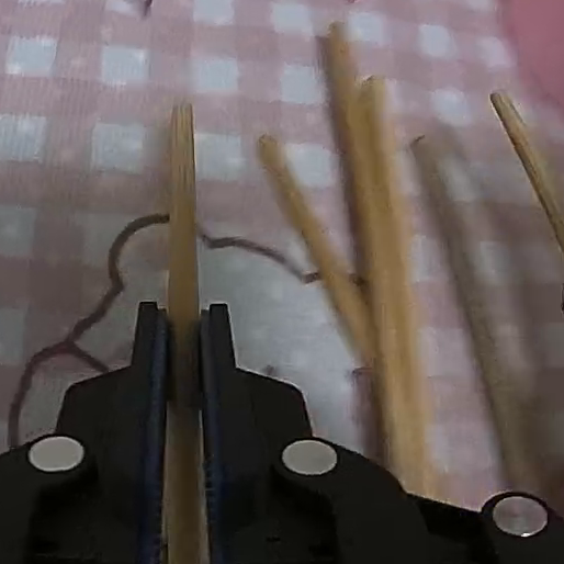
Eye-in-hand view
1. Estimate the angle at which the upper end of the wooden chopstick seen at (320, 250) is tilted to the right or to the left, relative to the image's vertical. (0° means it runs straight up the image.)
To the left by 28 degrees.
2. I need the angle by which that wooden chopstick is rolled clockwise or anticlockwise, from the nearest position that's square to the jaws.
Anticlockwise by 30 degrees.
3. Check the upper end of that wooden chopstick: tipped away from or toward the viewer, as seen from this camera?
Away from the viewer.
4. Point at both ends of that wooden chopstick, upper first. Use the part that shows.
(260, 137) and (378, 364)
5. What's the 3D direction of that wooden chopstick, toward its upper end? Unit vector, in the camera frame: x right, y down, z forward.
(-0.44, -0.88, 0.20)
